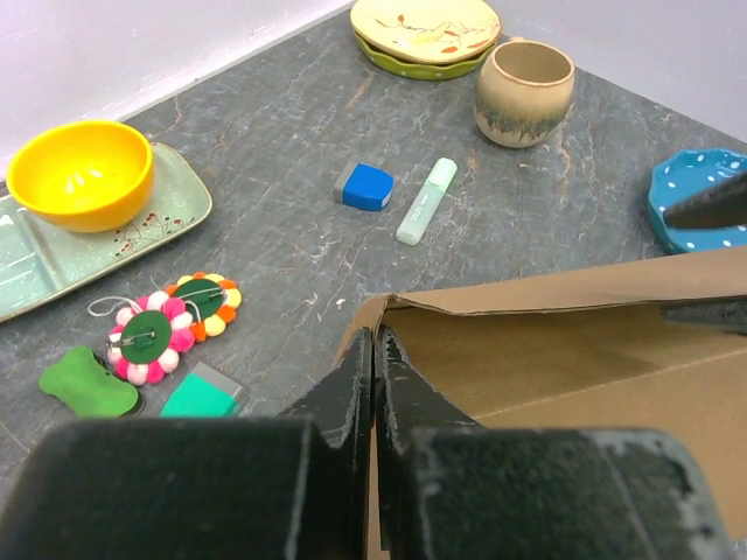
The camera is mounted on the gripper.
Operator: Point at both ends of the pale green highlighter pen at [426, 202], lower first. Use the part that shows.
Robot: [404, 243] and [450, 159]
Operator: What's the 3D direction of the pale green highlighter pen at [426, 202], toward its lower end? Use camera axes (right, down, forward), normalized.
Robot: x=-0.43, y=0.77, z=-0.48
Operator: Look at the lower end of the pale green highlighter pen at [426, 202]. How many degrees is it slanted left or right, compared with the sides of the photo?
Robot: Left by 29 degrees.
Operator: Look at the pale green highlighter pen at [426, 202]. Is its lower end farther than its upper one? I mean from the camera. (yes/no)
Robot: No.
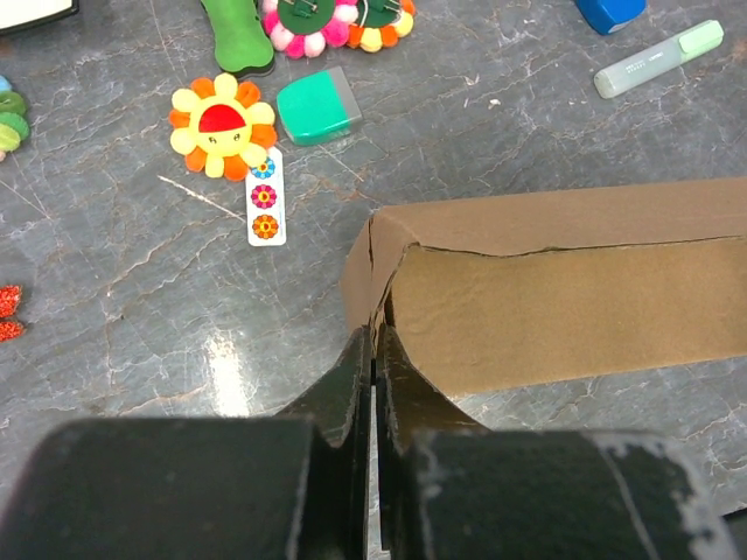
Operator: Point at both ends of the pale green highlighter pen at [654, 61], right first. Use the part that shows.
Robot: [722, 28] and [596, 89]
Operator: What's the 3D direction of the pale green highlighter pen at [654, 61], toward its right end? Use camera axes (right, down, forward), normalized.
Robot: x=0.89, y=-0.45, z=0.09
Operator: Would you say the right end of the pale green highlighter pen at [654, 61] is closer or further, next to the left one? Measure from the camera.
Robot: Further.
